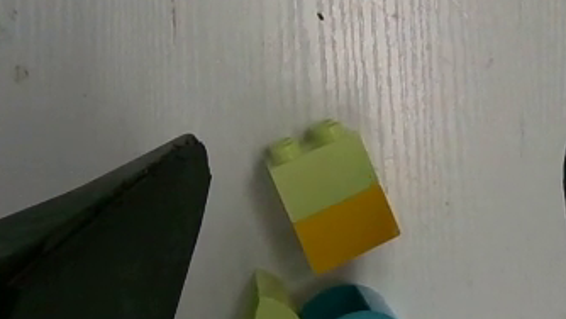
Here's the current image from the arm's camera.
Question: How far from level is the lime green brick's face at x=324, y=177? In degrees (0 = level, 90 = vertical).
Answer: 2 degrees

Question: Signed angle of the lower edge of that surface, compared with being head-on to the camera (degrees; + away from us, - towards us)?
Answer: 7

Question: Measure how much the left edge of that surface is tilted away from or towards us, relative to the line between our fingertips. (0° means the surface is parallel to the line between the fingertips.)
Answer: Towards by 15 degrees

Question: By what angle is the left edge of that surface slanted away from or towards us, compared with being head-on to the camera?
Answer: Towards by 7 degrees

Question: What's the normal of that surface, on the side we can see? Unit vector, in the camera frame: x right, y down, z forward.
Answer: (0.06, 0.09, -0.99)

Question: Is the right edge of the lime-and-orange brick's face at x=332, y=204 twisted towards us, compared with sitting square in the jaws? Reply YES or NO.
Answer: NO

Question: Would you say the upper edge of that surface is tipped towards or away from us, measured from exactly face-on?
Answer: Towards

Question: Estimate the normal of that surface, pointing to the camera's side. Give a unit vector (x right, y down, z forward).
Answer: (0.07, 0.10, -0.99)

